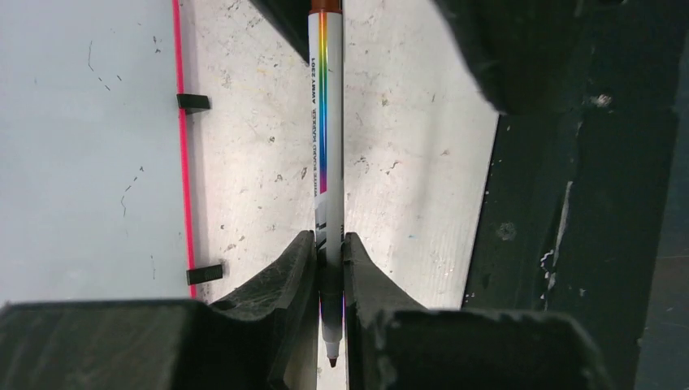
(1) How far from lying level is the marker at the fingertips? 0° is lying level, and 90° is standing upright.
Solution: 18 degrees
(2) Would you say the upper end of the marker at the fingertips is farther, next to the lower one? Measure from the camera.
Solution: No
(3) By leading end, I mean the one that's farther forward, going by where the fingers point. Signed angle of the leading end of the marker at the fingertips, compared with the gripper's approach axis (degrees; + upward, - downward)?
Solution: 53
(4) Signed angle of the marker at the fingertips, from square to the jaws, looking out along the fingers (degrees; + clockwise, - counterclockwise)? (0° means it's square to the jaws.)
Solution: -1
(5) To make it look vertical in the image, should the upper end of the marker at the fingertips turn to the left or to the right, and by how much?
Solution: Turn it right by 1 degree
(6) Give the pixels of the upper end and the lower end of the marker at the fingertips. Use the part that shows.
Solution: (324, 0) and (332, 366)
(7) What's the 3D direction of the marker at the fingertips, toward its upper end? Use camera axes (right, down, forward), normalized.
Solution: x=-0.01, y=-0.98, z=-0.22
